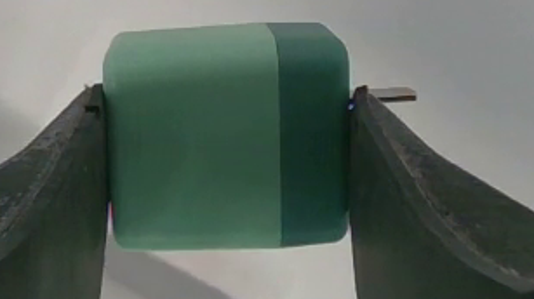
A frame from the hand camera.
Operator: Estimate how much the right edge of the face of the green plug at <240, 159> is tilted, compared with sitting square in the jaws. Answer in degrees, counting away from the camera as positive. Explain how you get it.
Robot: Normal (right, down, forward): x=0.09, y=0.34, z=-0.94
Line between the fingertips: x=1.00, y=0.00, z=0.04
Result: 3
